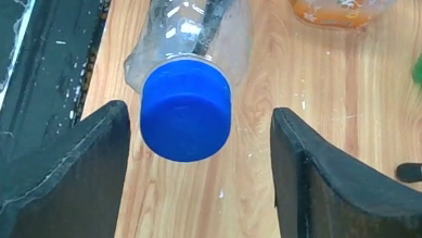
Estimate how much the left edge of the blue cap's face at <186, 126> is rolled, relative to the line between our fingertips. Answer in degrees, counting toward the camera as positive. 2
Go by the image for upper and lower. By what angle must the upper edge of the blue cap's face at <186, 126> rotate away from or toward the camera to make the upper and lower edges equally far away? turn it away from the camera by 33°
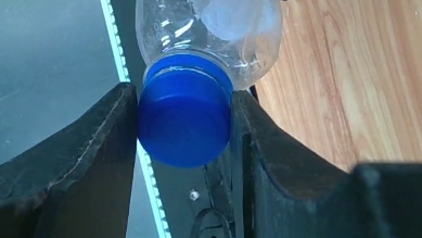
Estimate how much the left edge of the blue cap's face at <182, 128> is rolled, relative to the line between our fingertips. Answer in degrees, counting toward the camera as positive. -3
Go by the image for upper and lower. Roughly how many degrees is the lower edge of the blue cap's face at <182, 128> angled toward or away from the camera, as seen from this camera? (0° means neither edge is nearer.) away from the camera by 30°
